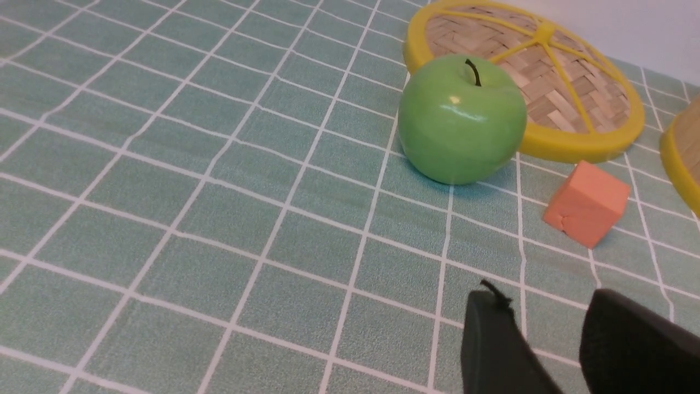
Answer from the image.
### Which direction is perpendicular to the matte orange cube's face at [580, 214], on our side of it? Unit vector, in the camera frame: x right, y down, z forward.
(-0.55, 0.51, -0.66)

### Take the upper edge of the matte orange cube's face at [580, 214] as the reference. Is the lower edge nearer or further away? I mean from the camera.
further away

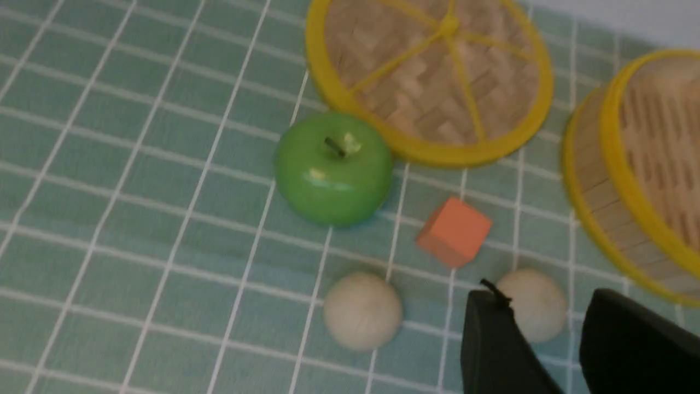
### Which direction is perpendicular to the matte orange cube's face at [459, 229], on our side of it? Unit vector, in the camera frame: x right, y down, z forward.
(0.21, -0.38, -0.90)

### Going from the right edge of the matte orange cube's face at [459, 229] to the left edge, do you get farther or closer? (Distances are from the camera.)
closer

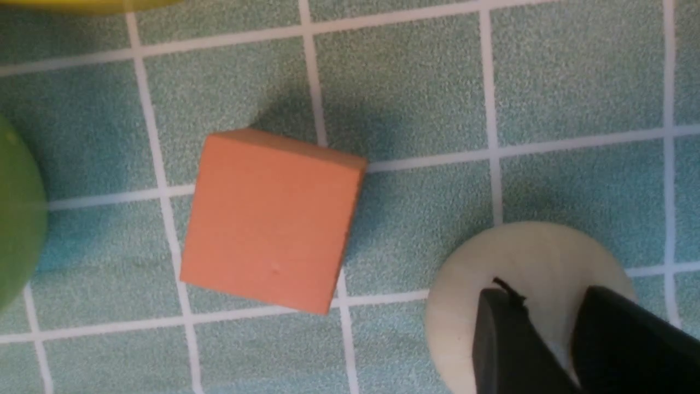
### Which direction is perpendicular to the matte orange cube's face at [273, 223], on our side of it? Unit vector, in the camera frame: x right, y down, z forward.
(-0.05, 0.19, -0.98)

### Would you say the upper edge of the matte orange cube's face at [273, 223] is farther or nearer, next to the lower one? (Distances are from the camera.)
nearer

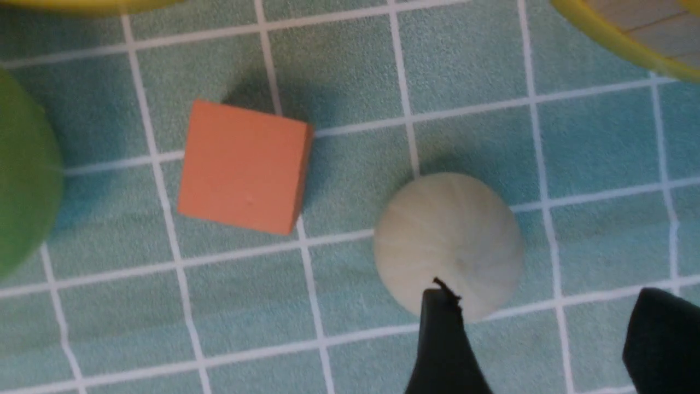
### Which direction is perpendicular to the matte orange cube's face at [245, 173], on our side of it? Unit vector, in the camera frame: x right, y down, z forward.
(0.03, 0.11, -0.99)

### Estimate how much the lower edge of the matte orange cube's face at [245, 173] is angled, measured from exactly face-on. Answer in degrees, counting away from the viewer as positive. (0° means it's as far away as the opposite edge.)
3

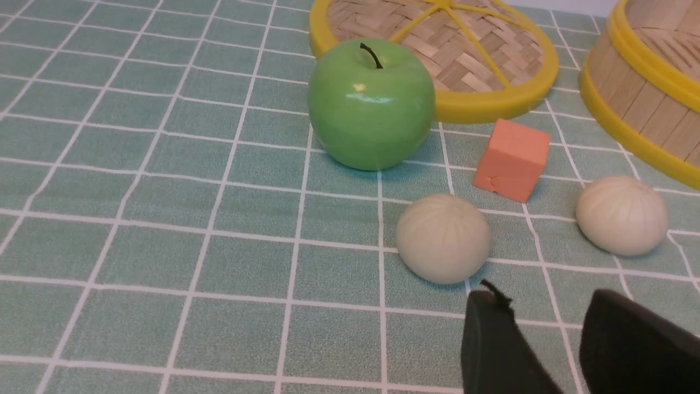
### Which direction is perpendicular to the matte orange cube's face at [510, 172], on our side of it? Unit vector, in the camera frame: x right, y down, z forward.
(-0.38, 0.64, -0.67)

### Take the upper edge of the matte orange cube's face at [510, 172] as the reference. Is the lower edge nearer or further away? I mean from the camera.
further away

